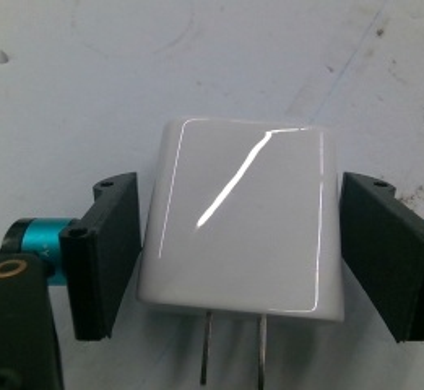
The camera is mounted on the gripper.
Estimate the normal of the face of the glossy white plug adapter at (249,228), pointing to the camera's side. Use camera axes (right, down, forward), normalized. [0.00, -0.35, -0.94]
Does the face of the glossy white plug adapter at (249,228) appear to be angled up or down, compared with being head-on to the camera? up
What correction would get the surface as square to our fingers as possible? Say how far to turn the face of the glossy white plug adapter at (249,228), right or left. 0 degrees
